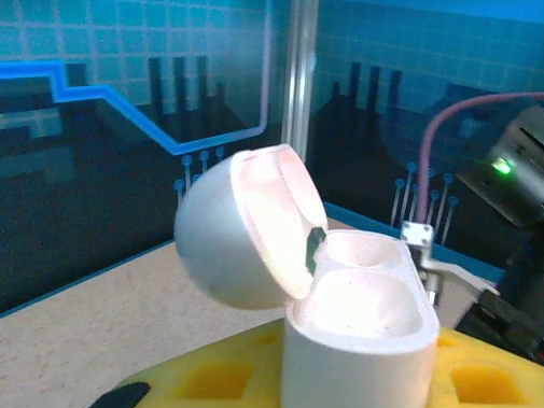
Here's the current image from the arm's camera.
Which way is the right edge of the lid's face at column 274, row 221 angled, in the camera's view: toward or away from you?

Away from me

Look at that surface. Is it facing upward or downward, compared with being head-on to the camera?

Upward

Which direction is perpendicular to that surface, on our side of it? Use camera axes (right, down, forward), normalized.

x=0.73, y=-0.49, z=-0.48

